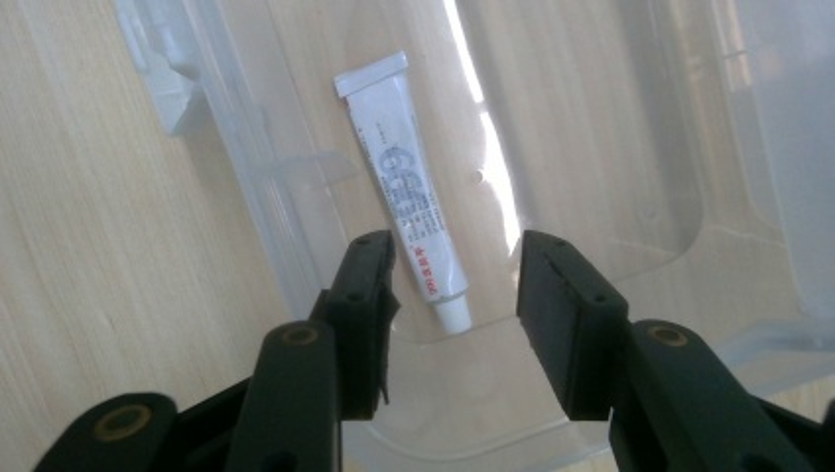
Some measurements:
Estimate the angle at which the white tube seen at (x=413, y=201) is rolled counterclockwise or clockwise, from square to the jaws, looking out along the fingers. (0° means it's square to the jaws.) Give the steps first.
Ends: upper (x=363, y=65); lower (x=460, y=331)
Axis, lower to upper (right, down, forward): (-0.34, -0.94, -0.03)
Fingers: (-0.01, -0.31, 0.95)
Result: 21 degrees CCW
